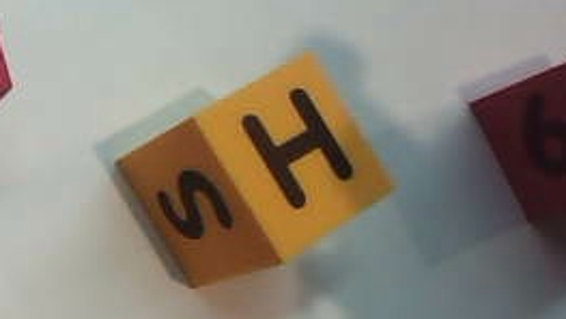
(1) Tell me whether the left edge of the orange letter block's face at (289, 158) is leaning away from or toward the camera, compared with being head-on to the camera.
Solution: Toward the camera
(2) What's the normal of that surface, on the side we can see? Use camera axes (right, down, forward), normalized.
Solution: [0.57, -0.25, -0.78]
